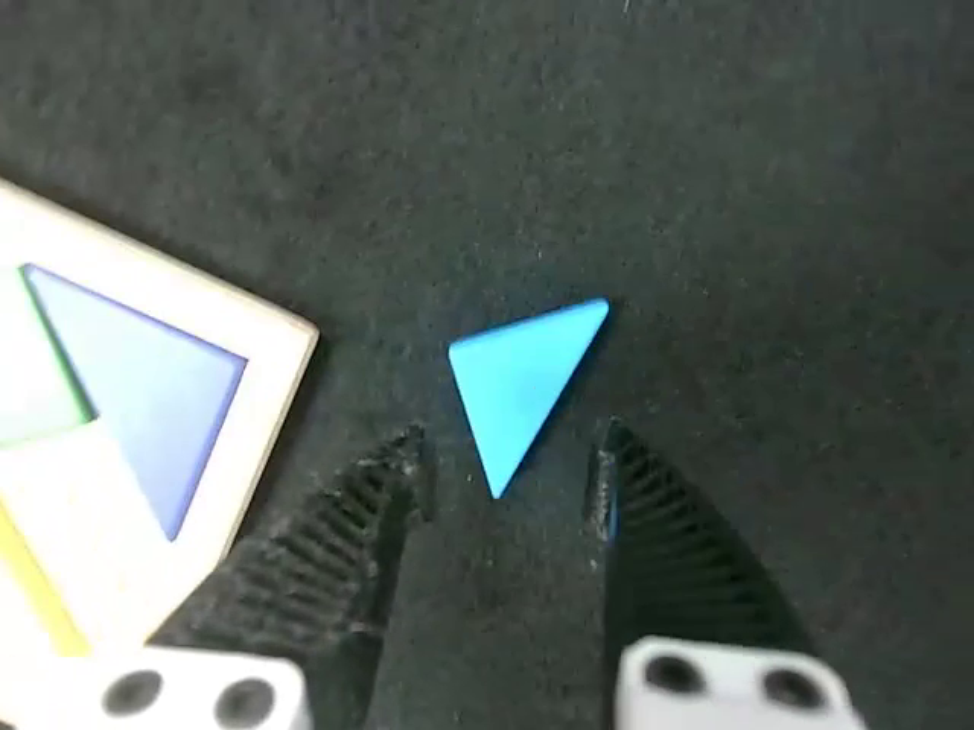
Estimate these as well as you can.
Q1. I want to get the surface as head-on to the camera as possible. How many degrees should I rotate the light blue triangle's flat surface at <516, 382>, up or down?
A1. Turn it up by 16°.

